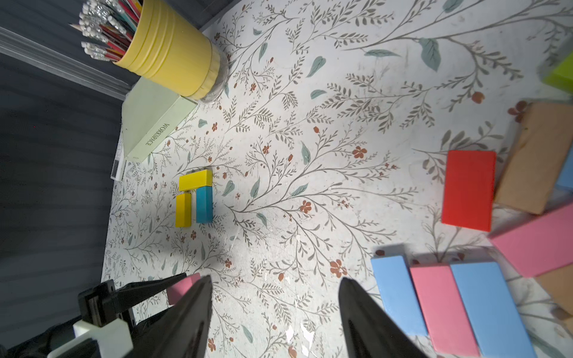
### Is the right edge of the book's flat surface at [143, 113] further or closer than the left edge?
closer

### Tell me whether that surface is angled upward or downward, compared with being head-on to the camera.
upward

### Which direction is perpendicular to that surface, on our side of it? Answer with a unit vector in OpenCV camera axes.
(-0.52, -0.11, -0.85)

